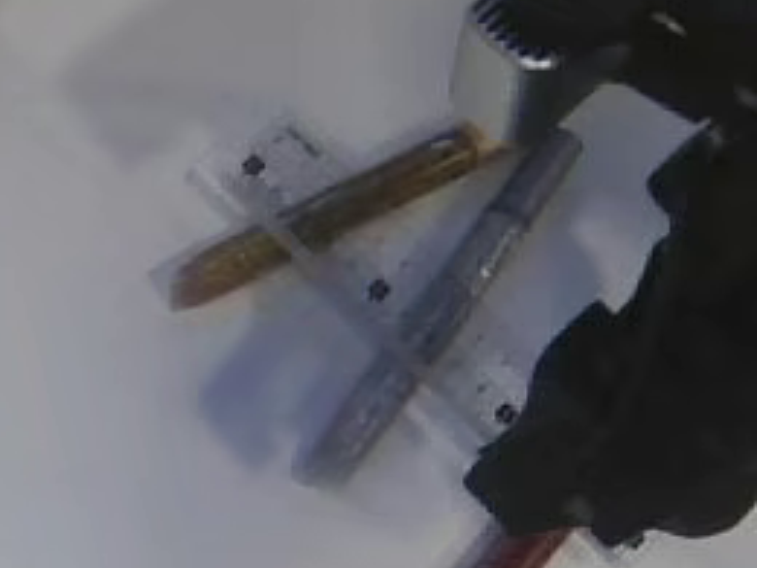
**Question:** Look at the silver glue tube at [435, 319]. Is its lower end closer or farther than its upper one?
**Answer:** closer

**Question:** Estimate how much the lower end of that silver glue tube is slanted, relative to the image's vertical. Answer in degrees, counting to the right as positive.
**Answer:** -36

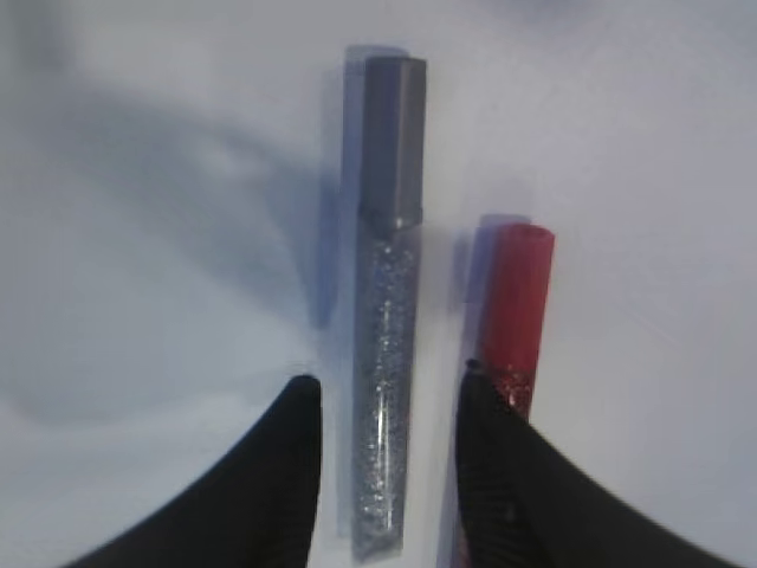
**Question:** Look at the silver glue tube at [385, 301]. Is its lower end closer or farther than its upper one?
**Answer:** farther

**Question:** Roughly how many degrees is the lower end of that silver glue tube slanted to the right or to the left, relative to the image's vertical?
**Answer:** 3° to the left

